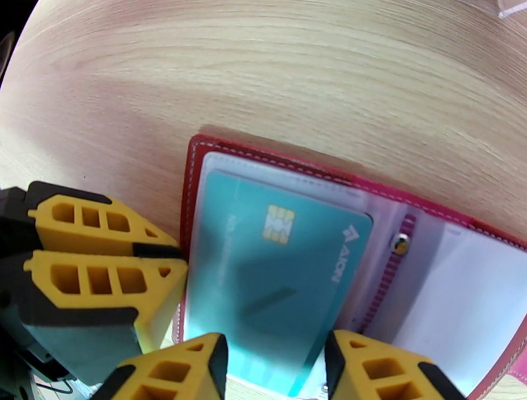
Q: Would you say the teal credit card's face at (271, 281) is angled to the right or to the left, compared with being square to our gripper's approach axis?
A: To the left.
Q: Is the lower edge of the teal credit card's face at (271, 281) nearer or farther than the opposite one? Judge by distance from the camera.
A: Farther.
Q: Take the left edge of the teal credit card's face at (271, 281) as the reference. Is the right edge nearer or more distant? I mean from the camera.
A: Nearer.
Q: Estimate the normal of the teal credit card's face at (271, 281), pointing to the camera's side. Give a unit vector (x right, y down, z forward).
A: (-0.33, 0.15, -0.93)
